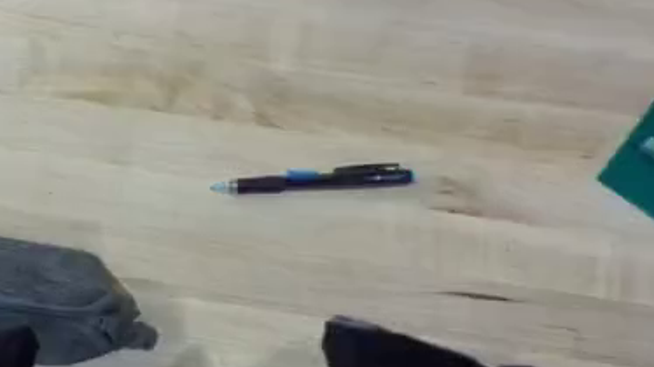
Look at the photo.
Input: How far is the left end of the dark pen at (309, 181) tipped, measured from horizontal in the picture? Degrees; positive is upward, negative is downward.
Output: -5
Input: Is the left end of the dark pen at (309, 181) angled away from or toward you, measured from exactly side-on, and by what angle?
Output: 9° toward me.
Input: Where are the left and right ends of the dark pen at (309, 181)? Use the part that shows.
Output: (212, 189) and (413, 172)
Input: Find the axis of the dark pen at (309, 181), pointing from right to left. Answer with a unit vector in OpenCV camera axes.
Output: [-0.98, 0.06, -0.17]
